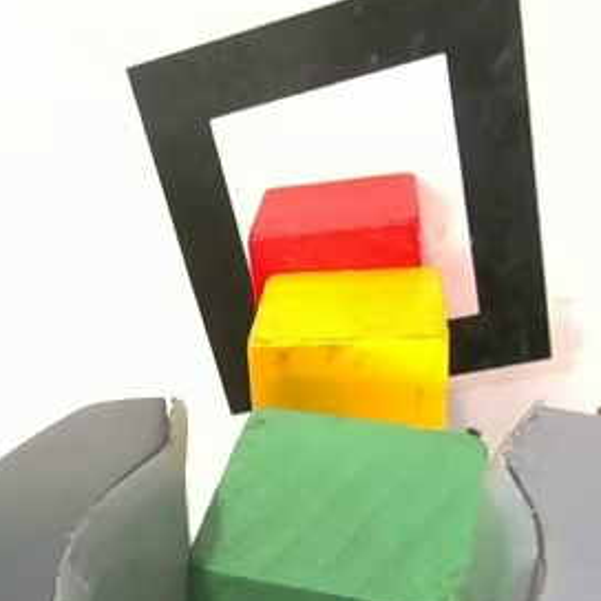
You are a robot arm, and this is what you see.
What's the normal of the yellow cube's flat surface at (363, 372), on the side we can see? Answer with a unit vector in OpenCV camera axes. [-0.13, 0.35, -0.93]
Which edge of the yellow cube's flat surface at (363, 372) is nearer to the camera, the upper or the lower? The upper edge.
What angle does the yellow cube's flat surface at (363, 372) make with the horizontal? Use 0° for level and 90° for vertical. 4 degrees.
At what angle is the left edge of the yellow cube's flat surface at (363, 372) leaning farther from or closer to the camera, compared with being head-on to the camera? 4 degrees farther from the camera.
